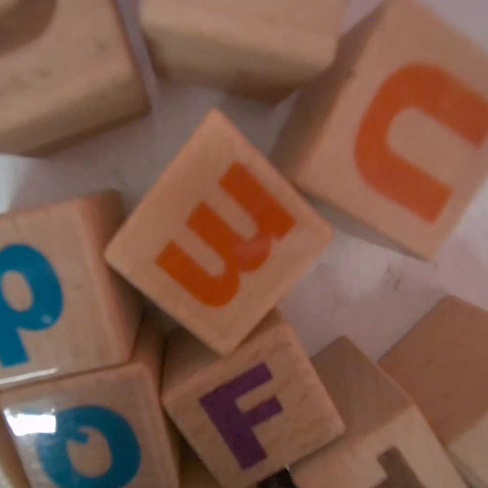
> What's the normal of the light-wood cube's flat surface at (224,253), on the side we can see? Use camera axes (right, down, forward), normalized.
x=0.16, y=0.18, z=-0.97
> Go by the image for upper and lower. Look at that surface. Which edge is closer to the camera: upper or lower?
upper
